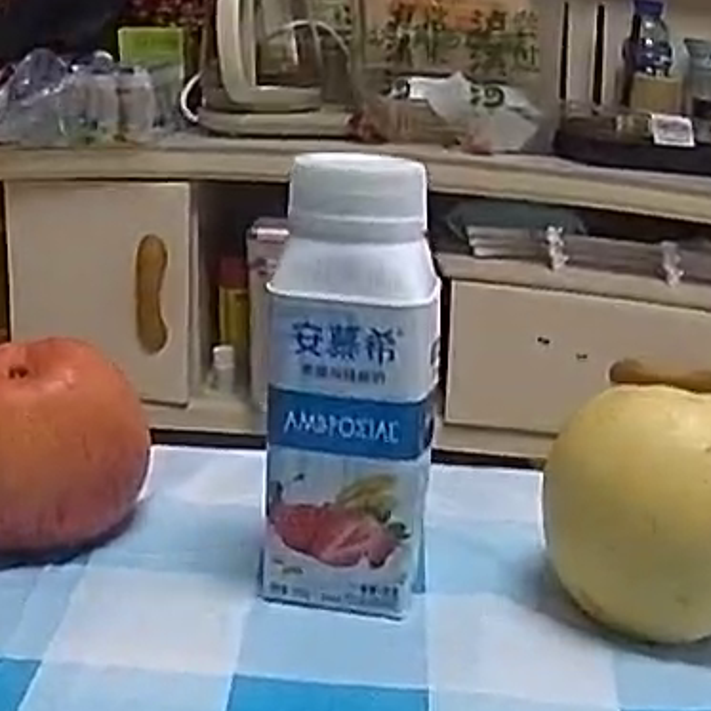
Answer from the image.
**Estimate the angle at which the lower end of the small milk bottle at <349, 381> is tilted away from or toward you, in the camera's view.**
Away from me by 13 degrees.

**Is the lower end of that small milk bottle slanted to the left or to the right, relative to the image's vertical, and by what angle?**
To the left by 2 degrees.

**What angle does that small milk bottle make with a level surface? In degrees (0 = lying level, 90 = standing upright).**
84 degrees.

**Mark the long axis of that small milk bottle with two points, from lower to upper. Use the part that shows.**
<337, 613> and <354, 151>

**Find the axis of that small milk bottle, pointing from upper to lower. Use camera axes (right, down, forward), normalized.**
x=-0.05, y=0.98, z=0.20

